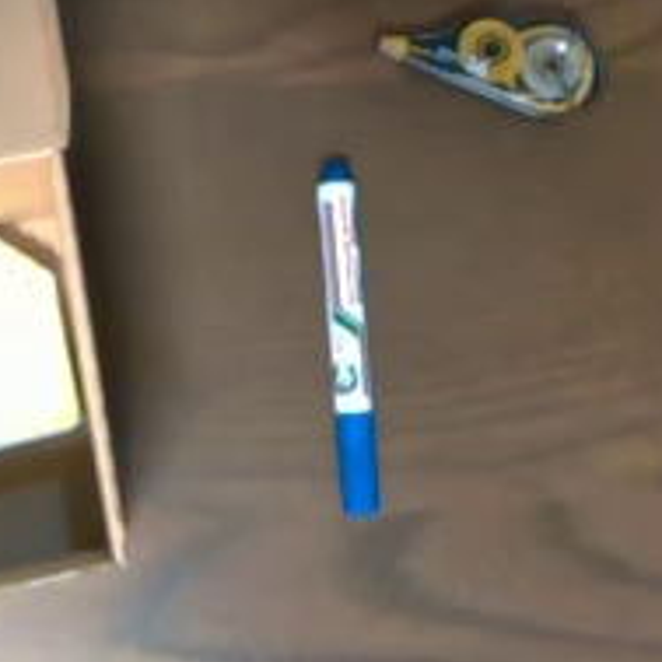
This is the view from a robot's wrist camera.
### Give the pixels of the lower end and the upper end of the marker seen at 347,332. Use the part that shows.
362,516 and 333,158

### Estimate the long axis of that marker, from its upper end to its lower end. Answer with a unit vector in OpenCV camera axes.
[0.07, 1.00, 0.02]

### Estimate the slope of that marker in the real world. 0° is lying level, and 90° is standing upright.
5 deg

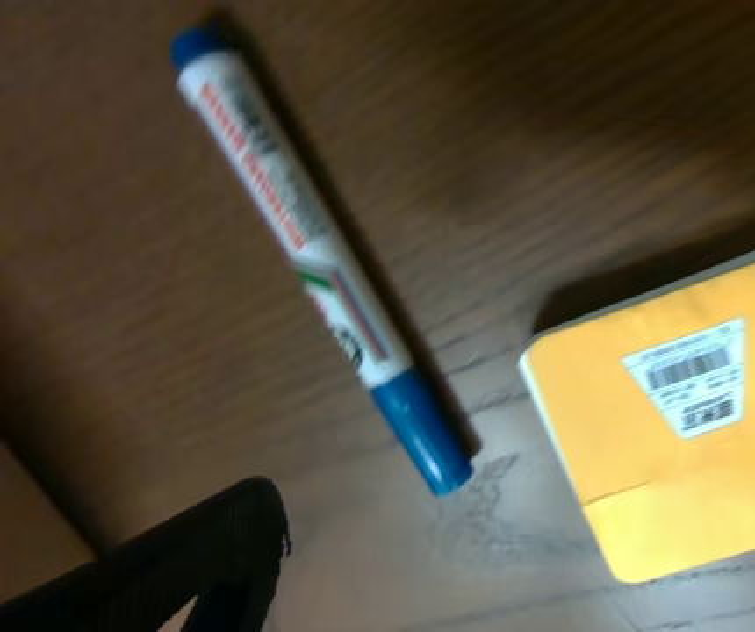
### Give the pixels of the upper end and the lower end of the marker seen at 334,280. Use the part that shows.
189,29 and 456,488

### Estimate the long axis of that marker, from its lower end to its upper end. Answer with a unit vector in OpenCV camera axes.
[-0.48, -0.87, -0.07]

